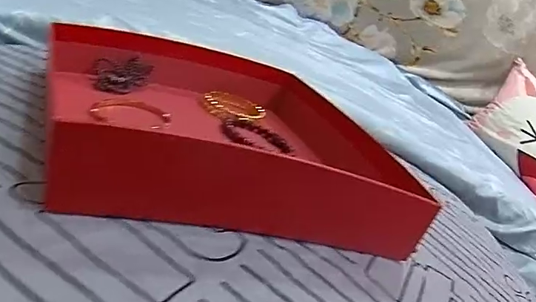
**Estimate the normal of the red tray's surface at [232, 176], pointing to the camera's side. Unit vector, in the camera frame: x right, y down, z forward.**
(0.36, 0.50, -0.79)

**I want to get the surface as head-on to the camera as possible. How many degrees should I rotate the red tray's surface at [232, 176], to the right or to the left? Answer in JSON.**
{"turn": "left", "degrees": 21}

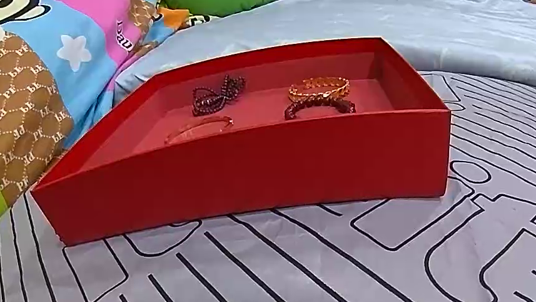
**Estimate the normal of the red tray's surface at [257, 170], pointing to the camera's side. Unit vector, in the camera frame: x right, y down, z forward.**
(-0.09, 0.48, -0.87)

